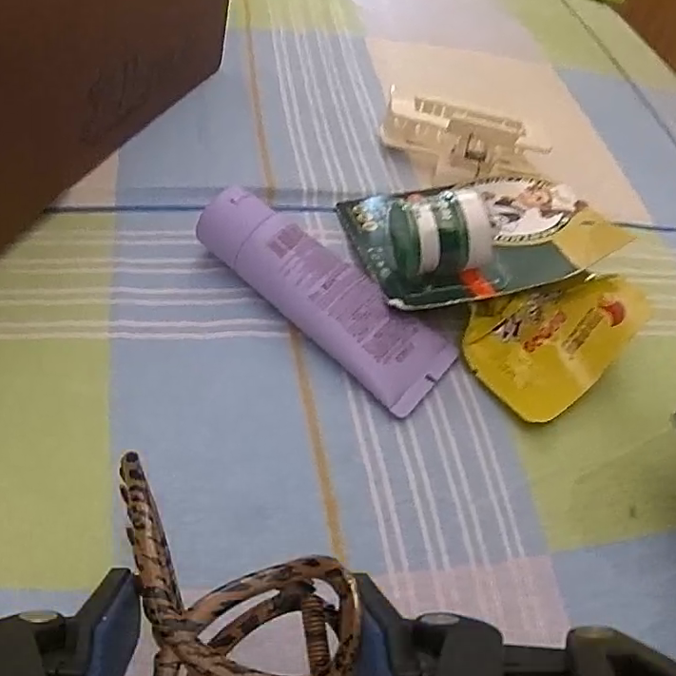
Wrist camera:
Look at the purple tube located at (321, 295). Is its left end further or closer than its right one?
further
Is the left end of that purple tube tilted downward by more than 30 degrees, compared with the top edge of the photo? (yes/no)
no
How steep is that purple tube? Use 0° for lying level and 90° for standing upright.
10 degrees
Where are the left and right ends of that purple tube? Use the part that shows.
(208, 203) and (432, 390)
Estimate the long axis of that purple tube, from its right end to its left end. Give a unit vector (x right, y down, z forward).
[-0.76, -0.65, 0.09]
